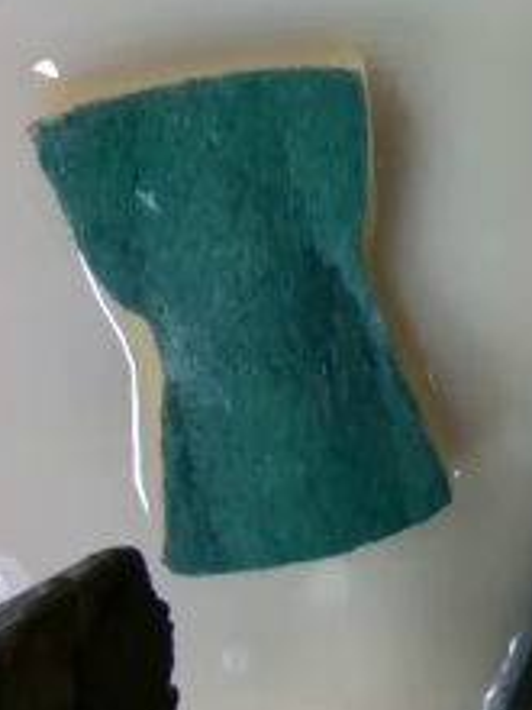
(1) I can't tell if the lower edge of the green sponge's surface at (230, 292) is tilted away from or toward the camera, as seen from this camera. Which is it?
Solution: Away
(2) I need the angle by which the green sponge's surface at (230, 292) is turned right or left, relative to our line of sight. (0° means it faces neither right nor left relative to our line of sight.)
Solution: 3° left
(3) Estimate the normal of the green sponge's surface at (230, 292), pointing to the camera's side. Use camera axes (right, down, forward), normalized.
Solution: [-0.01, 0.28, -0.96]
